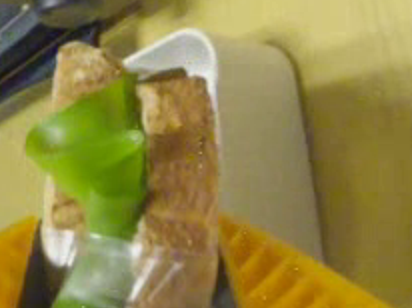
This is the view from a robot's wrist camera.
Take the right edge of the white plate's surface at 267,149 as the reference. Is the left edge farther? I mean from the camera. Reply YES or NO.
NO
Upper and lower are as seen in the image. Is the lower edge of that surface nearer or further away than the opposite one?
nearer
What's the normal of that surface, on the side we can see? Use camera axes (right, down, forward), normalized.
x=0.67, y=-0.18, z=-0.72
